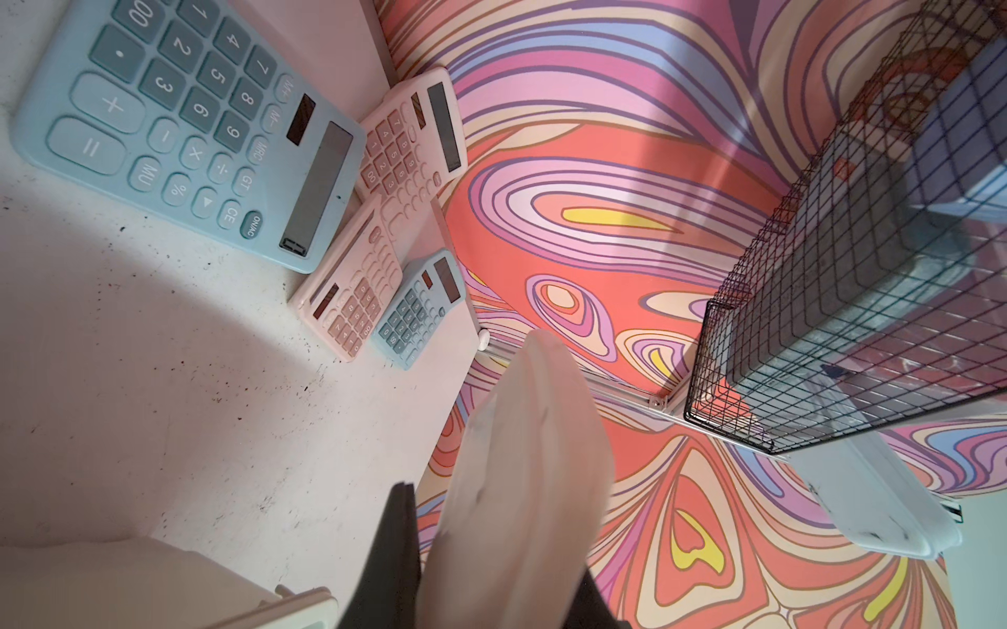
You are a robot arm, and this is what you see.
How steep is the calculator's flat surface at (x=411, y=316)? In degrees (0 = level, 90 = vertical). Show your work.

Normal (right, down, forward): (0.86, 0.38, -0.34)
Up: (0.92, 0.27, -0.27)
Result: 8°

